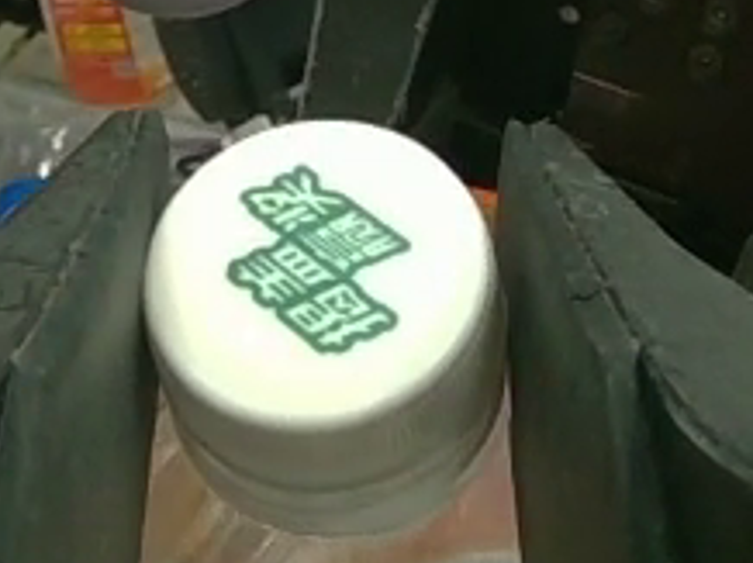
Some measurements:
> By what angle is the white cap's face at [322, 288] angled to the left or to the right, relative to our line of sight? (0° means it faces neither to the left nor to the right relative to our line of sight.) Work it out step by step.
Normal (right, down, forward): x=-0.06, y=-0.41, z=-0.91
Result: 6° left
